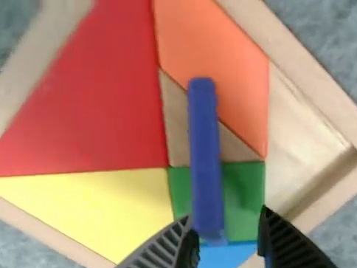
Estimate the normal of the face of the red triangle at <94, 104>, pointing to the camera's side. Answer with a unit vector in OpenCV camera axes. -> (-0.11, 0.34, -0.93)
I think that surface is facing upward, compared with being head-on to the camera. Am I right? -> No
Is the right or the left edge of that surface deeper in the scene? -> Left
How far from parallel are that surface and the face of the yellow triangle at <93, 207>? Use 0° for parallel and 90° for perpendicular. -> 1 degree
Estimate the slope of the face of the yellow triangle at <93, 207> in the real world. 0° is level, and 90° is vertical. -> 1 degree
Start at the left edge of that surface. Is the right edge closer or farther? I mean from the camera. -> Closer
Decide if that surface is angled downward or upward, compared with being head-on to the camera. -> Down
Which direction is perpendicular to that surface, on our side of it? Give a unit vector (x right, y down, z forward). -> (-0.10, 0.35, -0.93)
